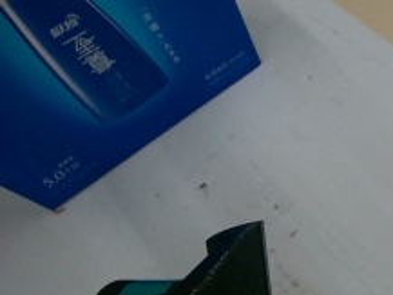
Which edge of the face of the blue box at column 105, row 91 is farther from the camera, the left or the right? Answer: Right
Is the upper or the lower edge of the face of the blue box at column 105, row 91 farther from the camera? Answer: Lower
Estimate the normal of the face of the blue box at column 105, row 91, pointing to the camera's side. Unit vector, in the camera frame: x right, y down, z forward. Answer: (0.48, 0.59, -0.65)
